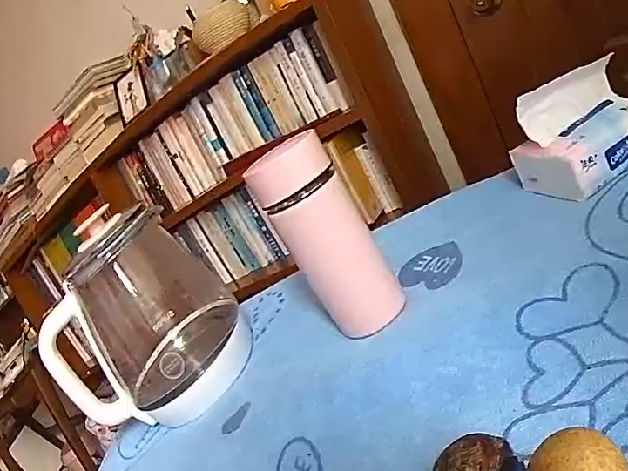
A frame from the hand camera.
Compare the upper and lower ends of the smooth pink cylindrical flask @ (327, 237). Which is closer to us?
upper
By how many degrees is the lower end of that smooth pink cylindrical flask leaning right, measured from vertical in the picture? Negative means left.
31
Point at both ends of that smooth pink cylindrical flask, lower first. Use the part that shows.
(383, 327) and (275, 146)
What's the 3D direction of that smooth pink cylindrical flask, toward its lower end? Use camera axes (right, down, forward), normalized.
[0.51, 0.81, 0.28]
